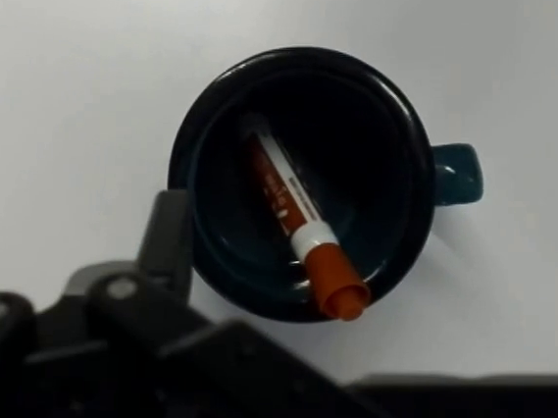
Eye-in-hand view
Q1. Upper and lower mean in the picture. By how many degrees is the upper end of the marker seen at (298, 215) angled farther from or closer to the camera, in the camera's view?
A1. 44 deg farther.

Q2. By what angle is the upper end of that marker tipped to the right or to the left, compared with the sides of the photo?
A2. 29 deg left.

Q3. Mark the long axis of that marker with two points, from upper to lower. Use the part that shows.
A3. (243, 116) and (355, 318)

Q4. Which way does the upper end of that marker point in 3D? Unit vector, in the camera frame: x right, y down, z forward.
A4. [-0.34, -0.64, 0.69]

